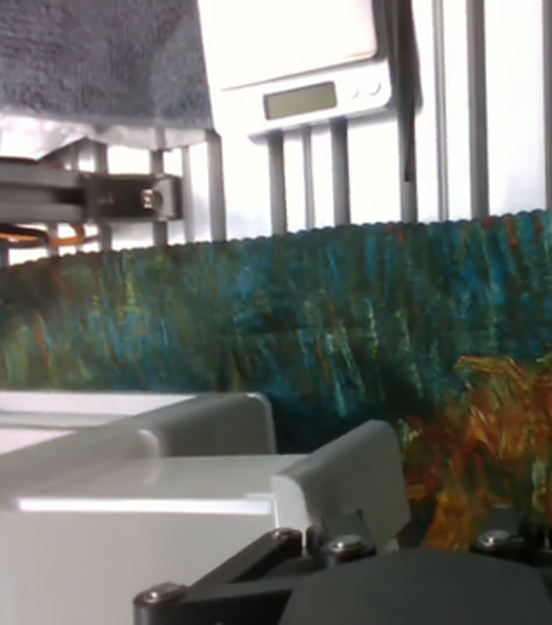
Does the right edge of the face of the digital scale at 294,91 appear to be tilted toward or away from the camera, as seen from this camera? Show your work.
Normal (right, down, forward): [-0.44, 0.26, -0.86]
Result: toward
